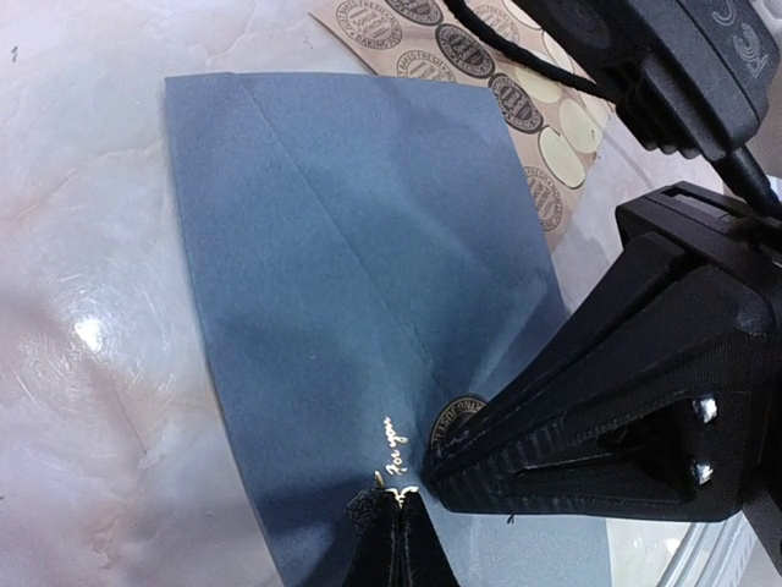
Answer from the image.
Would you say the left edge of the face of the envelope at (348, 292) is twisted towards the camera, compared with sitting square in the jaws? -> yes
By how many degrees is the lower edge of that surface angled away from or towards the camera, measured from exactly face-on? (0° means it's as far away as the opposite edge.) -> towards the camera by 12 deg
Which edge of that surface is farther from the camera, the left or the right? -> the right edge
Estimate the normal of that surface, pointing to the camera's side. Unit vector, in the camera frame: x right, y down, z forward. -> [0.46, -0.19, -0.87]
